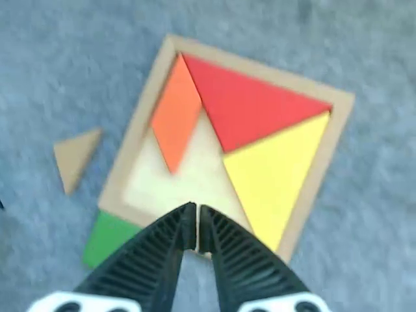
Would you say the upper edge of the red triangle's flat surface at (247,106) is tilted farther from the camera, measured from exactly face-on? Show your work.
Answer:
Normal (right, down, forward): (-0.14, -0.08, -0.99)
Result: yes
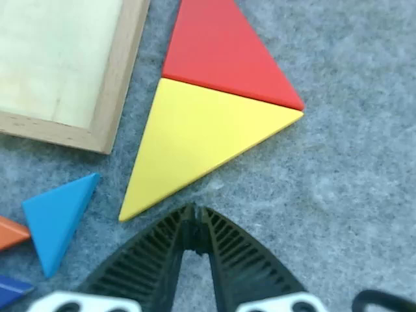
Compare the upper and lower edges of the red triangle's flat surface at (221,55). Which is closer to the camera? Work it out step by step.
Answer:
Normal (right, down, forward): (-0.02, -0.16, -0.99)
Result: lower
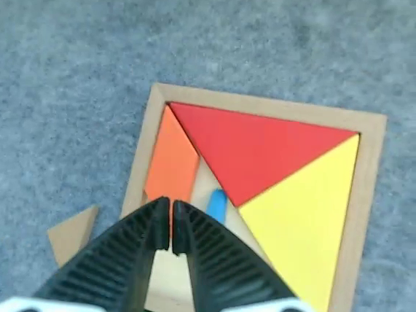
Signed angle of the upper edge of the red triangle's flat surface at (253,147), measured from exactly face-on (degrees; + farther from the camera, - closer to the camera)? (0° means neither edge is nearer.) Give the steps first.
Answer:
Normal (right, down, forward): (-0.21, -0.14, -0.97)
Result: 10
